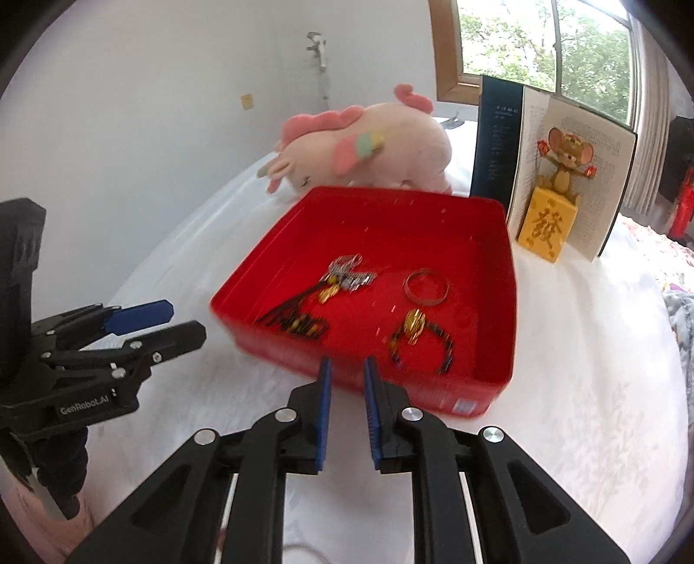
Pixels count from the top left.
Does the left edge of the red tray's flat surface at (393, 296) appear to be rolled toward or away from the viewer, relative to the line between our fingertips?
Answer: away from the viewer
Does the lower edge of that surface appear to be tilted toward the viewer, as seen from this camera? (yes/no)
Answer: yes
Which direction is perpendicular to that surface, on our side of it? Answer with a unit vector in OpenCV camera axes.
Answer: (-0.14, -0.70, -0.70)
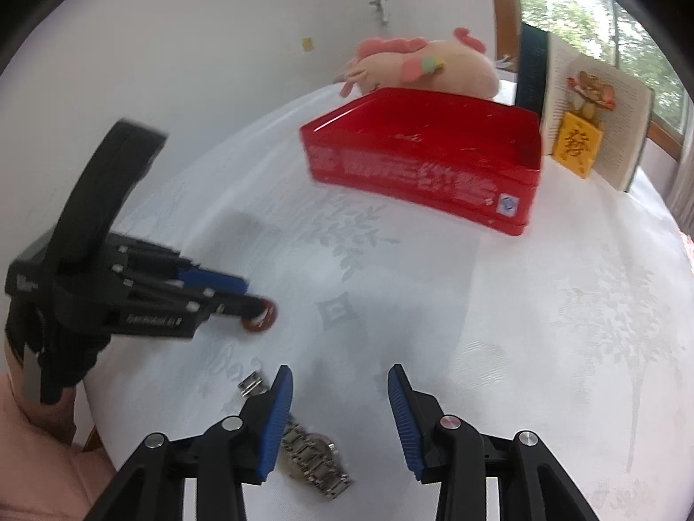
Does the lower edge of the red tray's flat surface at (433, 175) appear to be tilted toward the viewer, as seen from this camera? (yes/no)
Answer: no
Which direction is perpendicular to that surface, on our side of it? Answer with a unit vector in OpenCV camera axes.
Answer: (-0.55, 0.65, -0.53)
